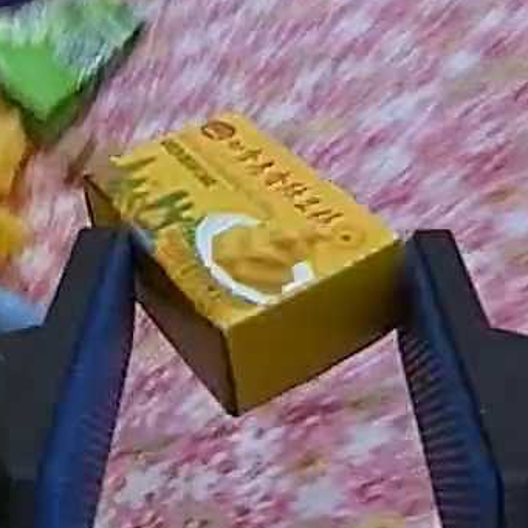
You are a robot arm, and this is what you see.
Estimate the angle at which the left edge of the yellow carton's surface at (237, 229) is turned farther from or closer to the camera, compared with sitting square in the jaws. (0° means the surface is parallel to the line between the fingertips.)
6° farther.
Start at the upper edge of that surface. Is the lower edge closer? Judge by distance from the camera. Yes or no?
Yes.
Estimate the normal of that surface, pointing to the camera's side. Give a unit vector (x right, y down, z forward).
[-0.10, -0.75, -0.66]
